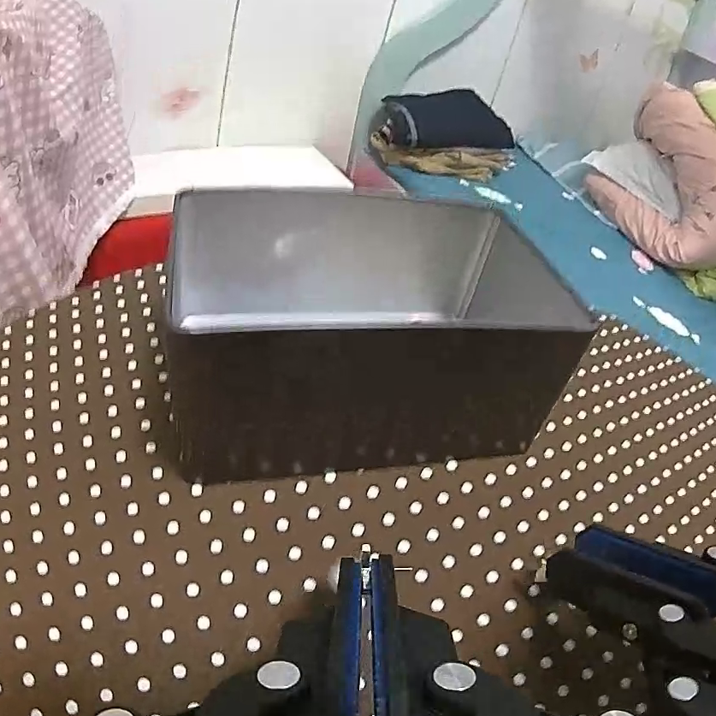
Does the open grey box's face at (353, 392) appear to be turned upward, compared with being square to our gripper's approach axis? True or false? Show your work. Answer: Normal (right, down, forward): (0.23, 0.67, -0.71)
Fingers: (0.01, -0.11, 0.99)
Result: False.
